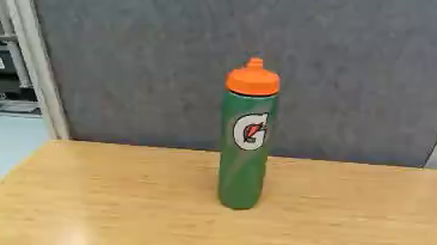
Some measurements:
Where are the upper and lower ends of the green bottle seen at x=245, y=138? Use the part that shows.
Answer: x=255, y=57 and x=236, y=209
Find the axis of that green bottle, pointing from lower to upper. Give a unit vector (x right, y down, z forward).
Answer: [0.06, -0.94, -0.35]
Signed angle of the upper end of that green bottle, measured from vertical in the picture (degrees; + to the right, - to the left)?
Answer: 7
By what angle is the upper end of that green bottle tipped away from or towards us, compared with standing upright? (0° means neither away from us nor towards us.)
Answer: 1° away from us
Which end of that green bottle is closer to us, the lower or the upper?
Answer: The upper end
